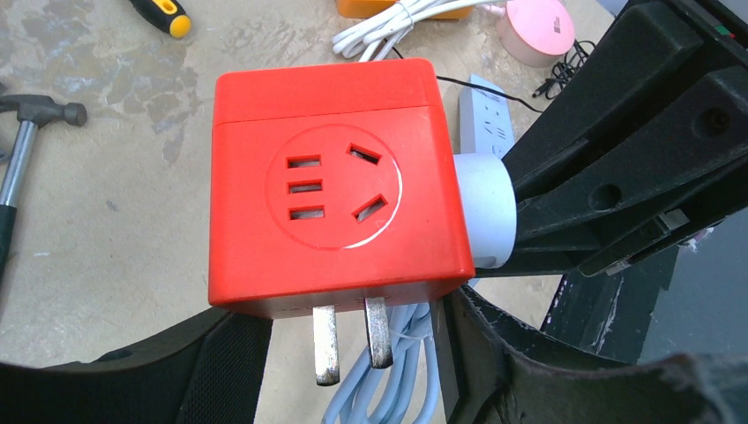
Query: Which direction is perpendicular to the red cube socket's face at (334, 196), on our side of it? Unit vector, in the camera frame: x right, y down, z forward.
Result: [0.00, -0.27, -0.96]
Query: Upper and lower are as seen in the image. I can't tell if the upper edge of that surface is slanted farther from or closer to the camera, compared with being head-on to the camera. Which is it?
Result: farther from the camera
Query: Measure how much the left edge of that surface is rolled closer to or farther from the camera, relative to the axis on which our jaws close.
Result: 0°
